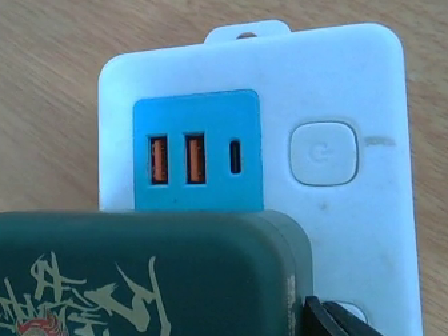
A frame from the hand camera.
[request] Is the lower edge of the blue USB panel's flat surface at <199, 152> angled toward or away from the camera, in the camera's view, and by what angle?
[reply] Toward the camera by 3 degrees.
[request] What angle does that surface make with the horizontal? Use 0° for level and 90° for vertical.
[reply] 2 degrees.
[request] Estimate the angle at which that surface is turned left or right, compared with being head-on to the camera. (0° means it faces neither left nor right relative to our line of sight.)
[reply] Left by 15 degrees.
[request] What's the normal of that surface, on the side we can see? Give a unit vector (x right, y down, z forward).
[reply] x=-0.22, y=-0.03, z=-0.97
